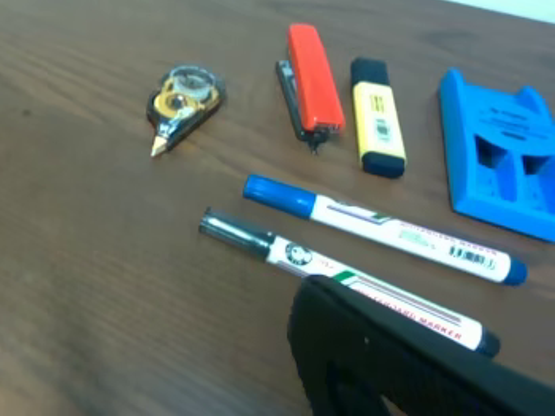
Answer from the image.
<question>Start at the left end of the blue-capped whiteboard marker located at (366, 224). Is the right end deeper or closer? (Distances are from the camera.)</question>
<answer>deeper</answer>
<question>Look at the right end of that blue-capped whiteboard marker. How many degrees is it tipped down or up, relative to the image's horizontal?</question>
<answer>down by 18 deg</answer>
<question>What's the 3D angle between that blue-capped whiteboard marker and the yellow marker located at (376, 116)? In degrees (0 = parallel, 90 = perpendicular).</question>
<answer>83 deg</answer>
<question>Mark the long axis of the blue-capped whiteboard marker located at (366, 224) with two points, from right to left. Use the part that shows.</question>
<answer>(526, 276) and (245, 184)</answer>
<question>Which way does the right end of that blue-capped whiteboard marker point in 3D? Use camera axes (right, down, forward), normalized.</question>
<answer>[0.94, 0.32, 0.11]</answer>
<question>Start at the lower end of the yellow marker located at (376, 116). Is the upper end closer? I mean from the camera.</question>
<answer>no</answer>
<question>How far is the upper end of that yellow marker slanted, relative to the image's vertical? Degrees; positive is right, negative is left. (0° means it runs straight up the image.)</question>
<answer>-9</answer>
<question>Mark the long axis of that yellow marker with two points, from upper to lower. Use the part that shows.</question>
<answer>(366, 56) and (385, 178)</answer>
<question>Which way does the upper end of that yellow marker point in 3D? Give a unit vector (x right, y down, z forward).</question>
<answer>[0.05, -0.76, 0.65]</answer>
